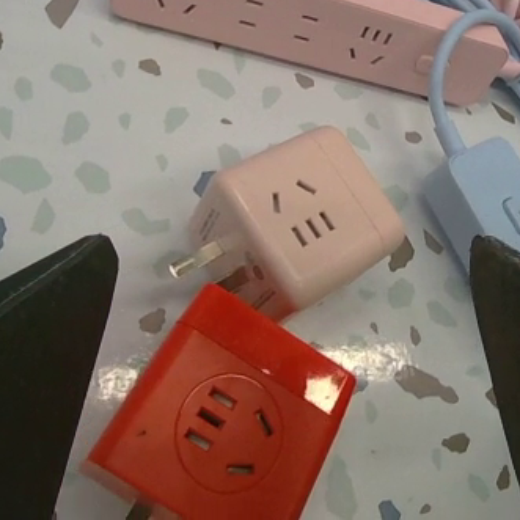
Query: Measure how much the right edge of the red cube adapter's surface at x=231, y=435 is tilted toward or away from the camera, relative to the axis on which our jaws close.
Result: away by 21°
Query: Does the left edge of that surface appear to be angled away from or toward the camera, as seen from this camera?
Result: toward
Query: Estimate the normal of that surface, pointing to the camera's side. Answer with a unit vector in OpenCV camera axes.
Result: x=0.28, y=-0.33, z=-0.90
